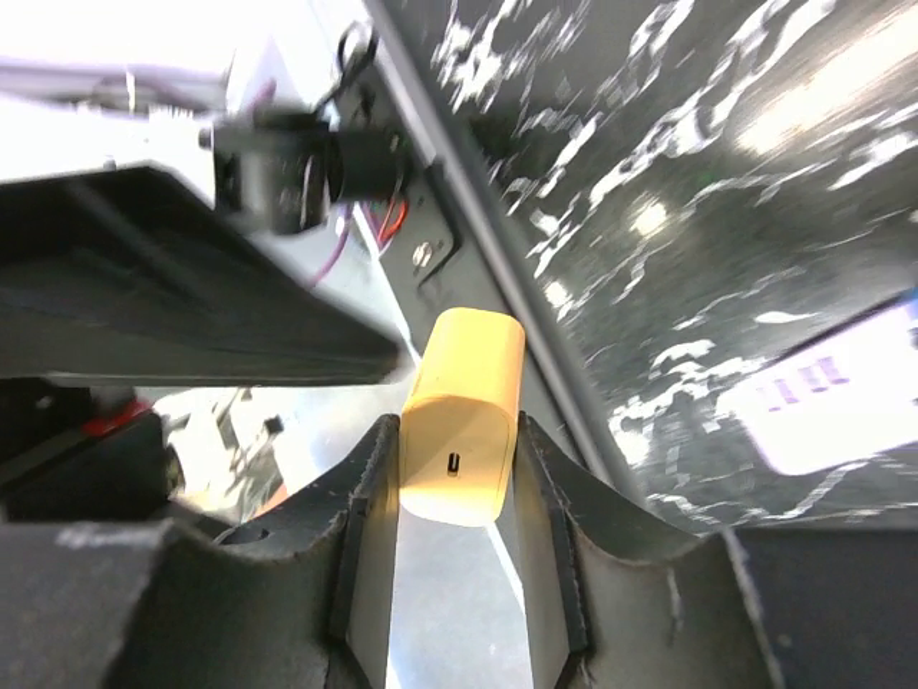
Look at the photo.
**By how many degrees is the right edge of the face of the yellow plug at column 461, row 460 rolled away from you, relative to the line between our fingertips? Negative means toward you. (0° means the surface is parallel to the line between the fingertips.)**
-6

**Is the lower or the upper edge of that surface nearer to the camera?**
upper

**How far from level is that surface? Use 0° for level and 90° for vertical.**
43°

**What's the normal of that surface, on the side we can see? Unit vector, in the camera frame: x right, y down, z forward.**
(-0.12, 0.44, -0.89)

